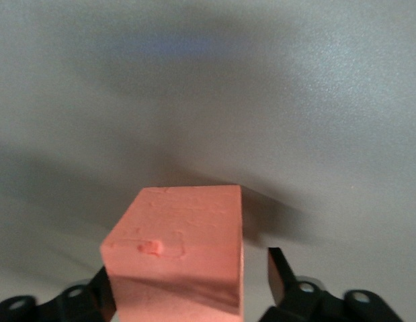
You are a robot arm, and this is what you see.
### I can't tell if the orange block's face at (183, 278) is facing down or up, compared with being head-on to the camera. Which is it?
down

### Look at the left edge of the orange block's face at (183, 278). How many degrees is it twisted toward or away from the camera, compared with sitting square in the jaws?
away from the camera by 4 degrees

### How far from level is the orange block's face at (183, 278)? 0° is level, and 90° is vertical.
3 degrees

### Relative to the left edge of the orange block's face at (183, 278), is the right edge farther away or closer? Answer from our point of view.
closer

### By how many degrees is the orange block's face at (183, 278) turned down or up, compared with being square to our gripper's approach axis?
down by 13 degrees

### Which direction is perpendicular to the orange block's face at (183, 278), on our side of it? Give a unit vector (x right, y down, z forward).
[-0.10, 0.33, -0.94]

